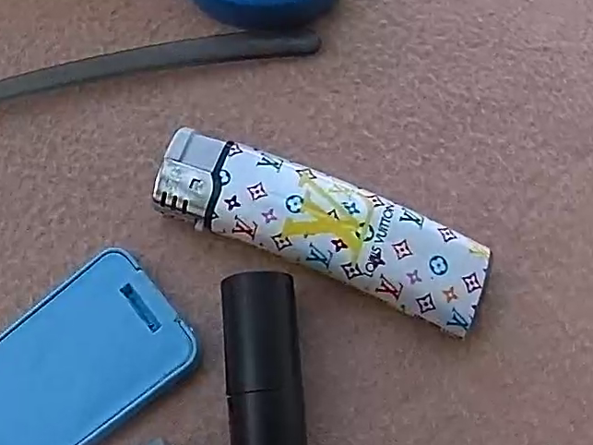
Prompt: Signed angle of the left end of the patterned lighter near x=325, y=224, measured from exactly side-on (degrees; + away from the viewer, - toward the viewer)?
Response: 5

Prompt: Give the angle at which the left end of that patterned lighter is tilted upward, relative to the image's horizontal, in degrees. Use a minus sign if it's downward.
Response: 23

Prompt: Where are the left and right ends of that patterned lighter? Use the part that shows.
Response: x=160, y=163 and x=482, y=300

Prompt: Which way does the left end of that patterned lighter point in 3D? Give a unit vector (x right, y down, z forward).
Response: [-0.93, -0.35, 0.13]

